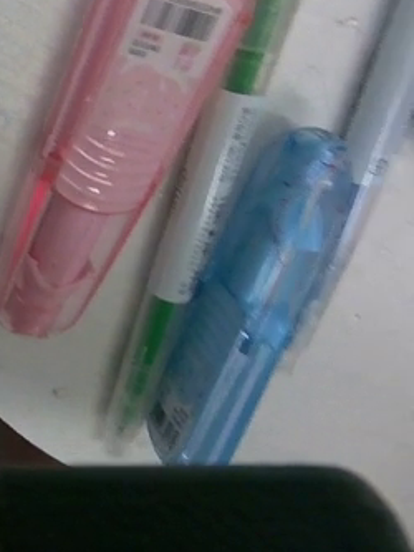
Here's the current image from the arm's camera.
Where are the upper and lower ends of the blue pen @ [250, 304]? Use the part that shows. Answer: [332, 132] and [173, 466]
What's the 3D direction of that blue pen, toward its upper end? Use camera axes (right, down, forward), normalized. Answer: (0.36, -0.88, -0.30)
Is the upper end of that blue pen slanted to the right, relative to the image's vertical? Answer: Yep.
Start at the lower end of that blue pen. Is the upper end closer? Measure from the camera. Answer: Yep.
